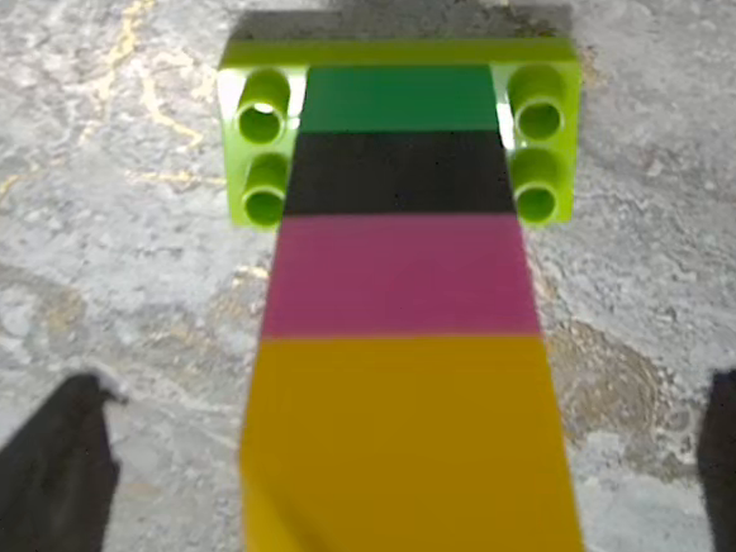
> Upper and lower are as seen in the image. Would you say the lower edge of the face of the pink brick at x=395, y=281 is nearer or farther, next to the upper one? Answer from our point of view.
nearer
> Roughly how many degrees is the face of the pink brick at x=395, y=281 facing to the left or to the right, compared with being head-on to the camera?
1 deg left
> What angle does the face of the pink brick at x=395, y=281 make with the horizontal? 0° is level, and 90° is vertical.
87 deg
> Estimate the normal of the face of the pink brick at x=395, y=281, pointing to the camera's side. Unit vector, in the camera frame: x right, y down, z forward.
[-0.03, -0.73, -0.68]
